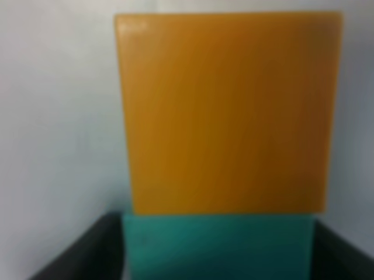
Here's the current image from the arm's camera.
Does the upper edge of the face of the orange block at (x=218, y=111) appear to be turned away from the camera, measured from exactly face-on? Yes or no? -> No.
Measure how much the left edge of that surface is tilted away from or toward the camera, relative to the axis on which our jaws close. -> Away from the camera by 3°.
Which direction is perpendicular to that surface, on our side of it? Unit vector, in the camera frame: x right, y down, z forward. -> (-0.02, 0.36, -0.93)
